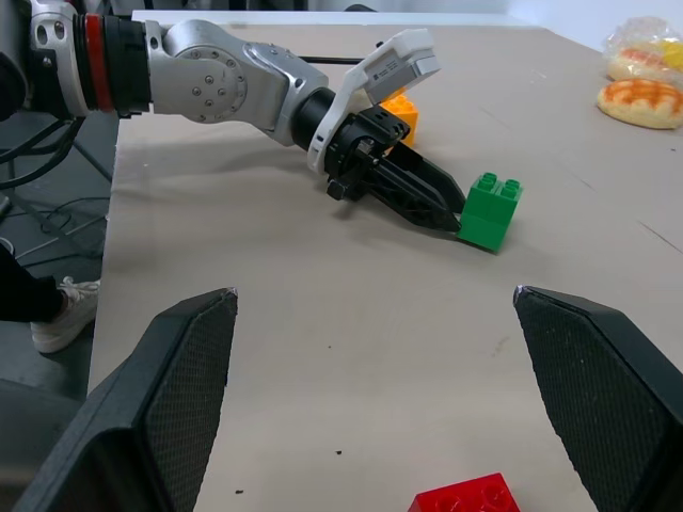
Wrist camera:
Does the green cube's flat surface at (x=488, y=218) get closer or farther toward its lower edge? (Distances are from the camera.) Farther.
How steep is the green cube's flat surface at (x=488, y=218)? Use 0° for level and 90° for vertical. 84°.
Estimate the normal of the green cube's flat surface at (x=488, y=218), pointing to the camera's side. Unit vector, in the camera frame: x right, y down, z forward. x=-0.36, y=0.50, z=-0.79
